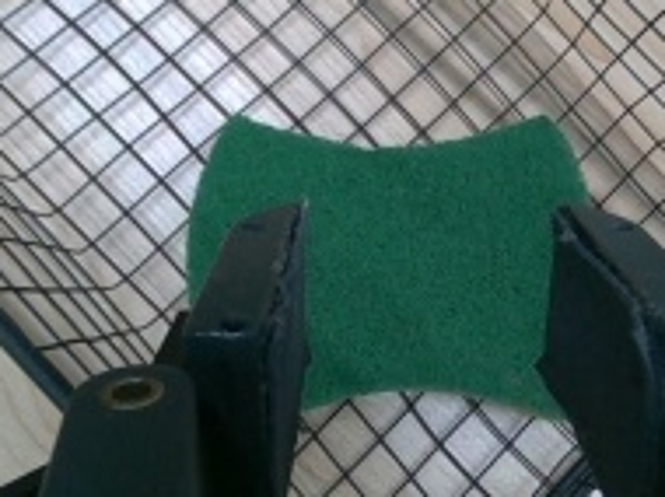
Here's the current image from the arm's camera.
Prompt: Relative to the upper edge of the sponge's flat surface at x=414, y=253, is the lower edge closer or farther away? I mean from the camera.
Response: Closer.

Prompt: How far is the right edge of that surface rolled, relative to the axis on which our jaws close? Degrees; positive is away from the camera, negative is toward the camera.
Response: 4

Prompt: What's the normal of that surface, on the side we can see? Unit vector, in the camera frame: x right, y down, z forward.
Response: x=0.03, y=-0.16, z=-0.99

